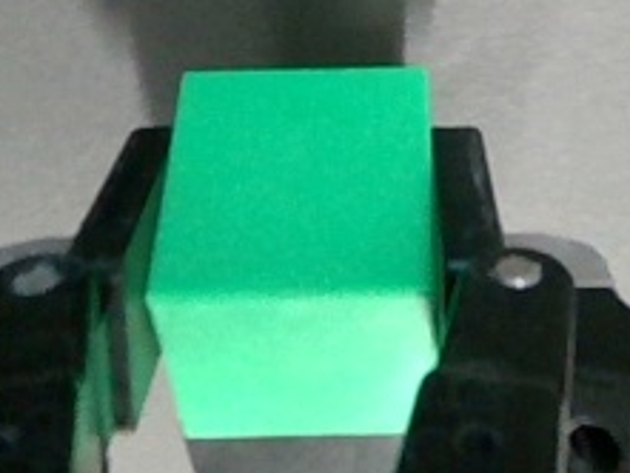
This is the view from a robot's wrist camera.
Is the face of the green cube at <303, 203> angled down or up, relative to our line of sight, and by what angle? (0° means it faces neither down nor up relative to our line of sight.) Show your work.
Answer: Normal (right, down, forward): x=-0.03, y=-0.51, z=-0.86
Result: 32° up
